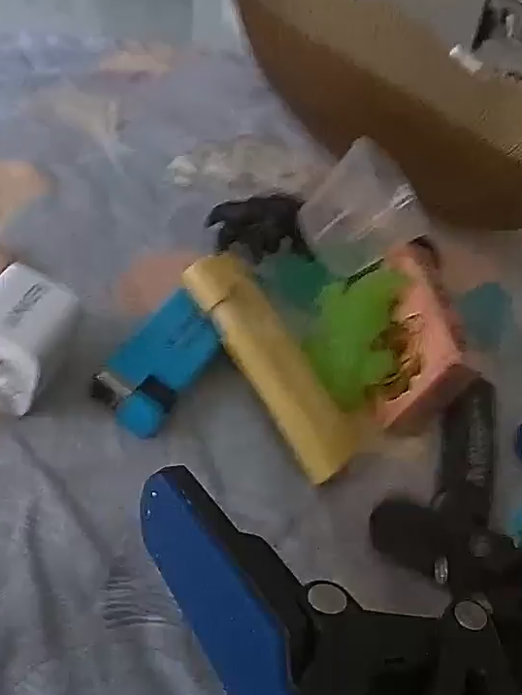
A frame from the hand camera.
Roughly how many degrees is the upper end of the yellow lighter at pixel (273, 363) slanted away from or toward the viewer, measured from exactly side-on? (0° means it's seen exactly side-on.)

Away by 4 deg

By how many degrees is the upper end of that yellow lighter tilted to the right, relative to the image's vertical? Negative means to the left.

-32

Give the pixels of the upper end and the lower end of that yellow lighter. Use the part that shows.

(202, 257) and (337, 473)

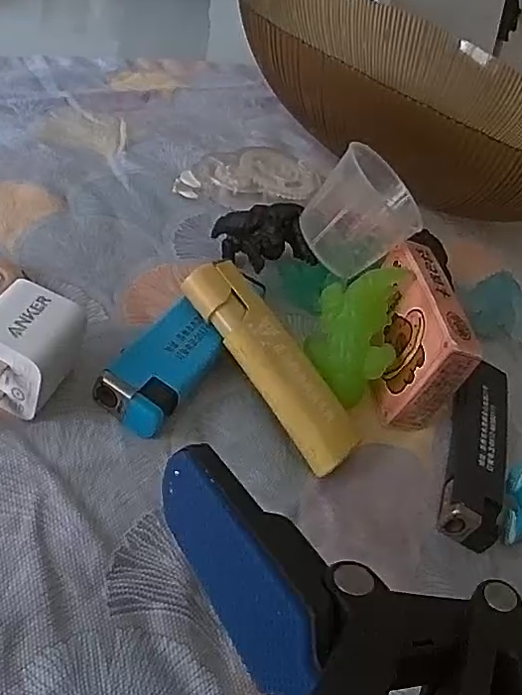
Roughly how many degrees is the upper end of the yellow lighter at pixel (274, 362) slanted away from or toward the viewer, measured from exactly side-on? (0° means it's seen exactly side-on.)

Away by 9 deg

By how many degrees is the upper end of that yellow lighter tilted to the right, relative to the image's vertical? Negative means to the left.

-35

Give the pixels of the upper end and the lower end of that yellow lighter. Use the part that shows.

(201, 265) and (342, 463)

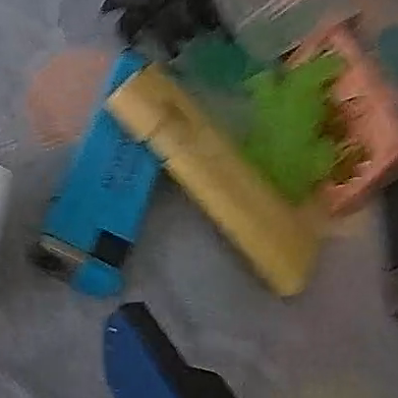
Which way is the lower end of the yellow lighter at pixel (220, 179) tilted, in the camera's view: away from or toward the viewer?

Away

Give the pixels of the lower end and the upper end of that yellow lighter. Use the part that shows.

(308, 283) and (126, 79)

